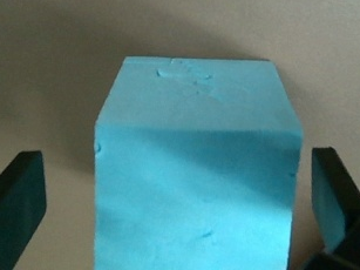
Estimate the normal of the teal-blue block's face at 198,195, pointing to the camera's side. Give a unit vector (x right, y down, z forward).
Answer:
x=-0.06, y=0.45, z=-0.89
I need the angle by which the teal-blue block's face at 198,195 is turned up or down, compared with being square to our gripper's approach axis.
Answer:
down by 2°
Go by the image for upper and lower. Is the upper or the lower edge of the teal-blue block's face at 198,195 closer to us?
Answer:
upper
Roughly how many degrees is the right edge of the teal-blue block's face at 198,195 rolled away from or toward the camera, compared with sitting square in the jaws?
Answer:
0°
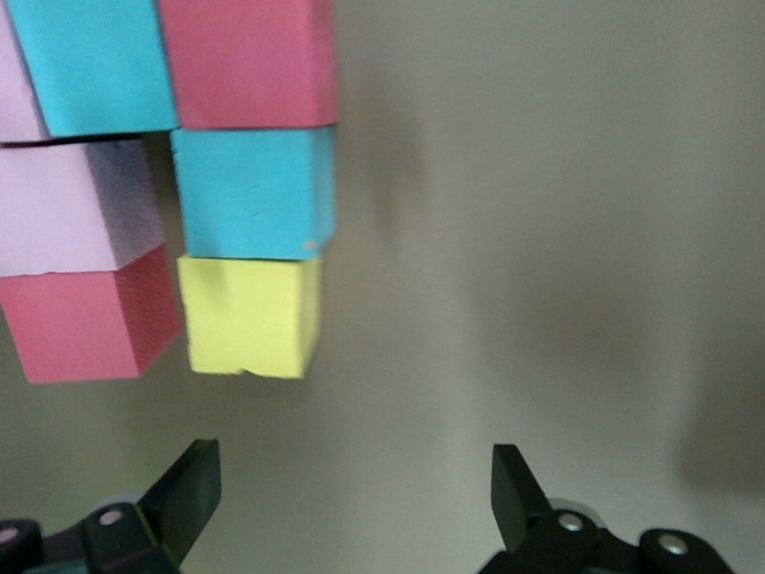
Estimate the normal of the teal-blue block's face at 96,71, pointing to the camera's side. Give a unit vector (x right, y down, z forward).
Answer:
x=-0.02, y=0.36, z=-0.93
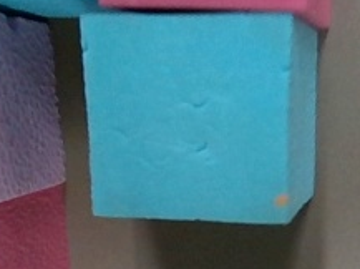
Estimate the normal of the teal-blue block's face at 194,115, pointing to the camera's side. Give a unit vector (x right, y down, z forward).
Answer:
x=-0.29, y=0.07, z=-0.95
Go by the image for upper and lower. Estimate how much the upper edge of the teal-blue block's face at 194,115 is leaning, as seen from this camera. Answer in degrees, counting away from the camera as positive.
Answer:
-2
